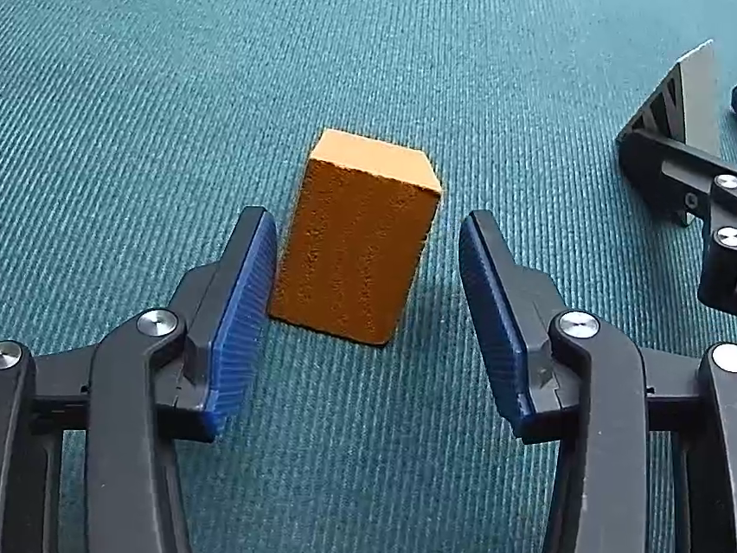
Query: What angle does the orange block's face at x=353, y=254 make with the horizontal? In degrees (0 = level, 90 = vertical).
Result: 52°
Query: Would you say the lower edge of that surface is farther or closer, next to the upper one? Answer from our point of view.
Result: farther
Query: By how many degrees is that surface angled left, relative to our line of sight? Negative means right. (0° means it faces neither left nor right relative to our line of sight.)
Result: 4
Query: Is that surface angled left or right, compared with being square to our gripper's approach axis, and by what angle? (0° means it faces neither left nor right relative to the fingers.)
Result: 3° left
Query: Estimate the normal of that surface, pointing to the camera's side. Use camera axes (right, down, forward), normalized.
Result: [-0.03, 0.52, -0.85]
